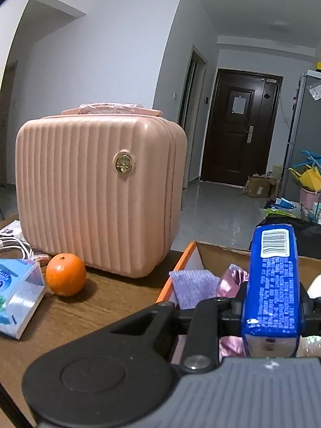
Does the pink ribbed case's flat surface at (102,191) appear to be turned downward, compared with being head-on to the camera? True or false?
true

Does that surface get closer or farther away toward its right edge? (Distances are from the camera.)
closer

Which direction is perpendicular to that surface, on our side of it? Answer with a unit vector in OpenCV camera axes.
[-0.36, 0.29, -0.89]

